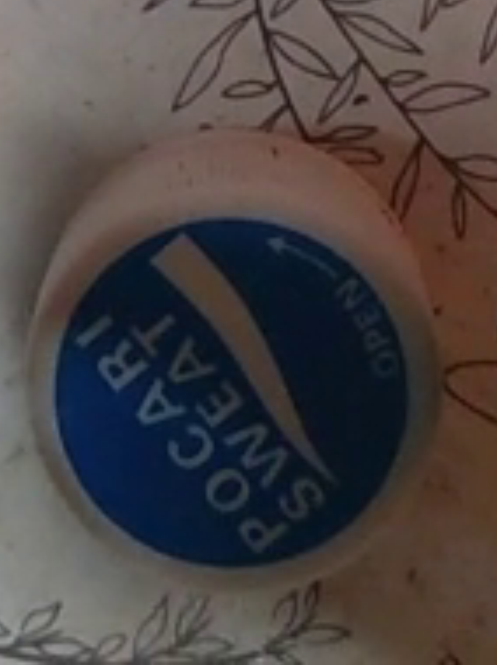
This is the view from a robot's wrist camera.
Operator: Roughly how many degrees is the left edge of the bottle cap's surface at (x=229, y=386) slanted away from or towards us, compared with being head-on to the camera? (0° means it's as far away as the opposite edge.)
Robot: away by 1°
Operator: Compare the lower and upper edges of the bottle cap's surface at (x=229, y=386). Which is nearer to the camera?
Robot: upper
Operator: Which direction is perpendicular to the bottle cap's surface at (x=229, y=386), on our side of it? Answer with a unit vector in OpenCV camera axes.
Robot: (0.00, 0.35, -0.94)
